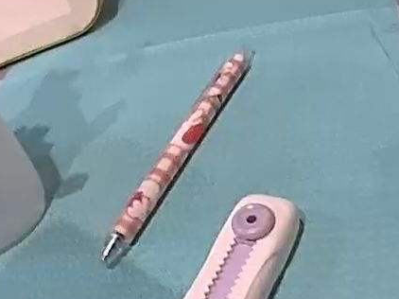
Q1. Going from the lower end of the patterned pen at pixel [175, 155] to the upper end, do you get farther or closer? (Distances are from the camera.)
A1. Farther.

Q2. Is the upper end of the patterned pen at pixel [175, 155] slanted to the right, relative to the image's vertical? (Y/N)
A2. Y

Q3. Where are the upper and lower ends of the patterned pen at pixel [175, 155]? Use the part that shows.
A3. [246, 49] and [104, 262]

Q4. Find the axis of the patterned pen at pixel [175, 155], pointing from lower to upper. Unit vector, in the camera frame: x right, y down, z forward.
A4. (0.45, -0.70, 0.56)

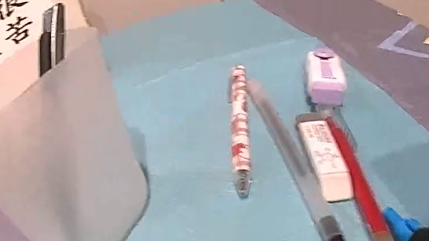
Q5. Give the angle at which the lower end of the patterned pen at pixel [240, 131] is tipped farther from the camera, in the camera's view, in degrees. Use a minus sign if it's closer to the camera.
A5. -55

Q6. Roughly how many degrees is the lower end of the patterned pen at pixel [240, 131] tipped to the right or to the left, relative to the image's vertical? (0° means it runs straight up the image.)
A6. To the right by 3°.

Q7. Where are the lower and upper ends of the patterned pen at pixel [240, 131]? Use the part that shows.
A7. [244, 197] and [238, 65]

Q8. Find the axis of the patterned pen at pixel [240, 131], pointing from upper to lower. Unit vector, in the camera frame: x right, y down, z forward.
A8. (-0.01, 0.59, -0.81)

